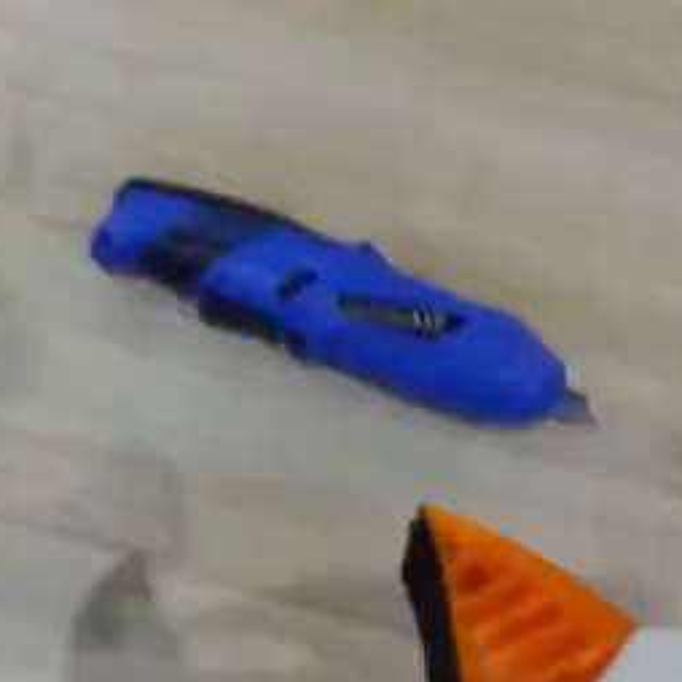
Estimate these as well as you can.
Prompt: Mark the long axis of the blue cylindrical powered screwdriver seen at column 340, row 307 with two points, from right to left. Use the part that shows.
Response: column 591, row 415 and column 105, row 206

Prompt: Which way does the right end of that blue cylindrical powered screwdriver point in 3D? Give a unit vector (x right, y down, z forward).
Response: x=0.91, y=0.41, z=-0.05

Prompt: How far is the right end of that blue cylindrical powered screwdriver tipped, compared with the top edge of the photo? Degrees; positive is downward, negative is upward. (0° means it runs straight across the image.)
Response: 23

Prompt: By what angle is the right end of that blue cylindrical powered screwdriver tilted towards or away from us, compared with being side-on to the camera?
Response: 4° towards

